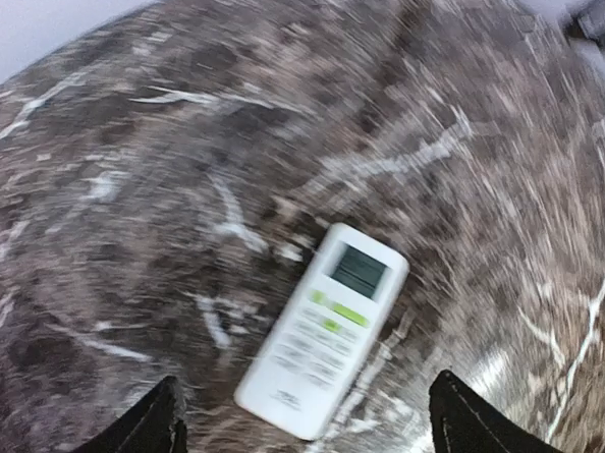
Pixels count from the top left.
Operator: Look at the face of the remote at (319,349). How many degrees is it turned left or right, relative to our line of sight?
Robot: right by 7 degrees
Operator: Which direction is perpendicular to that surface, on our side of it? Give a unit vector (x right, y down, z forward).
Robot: x=0.07, y=-0.39, z=-0.92
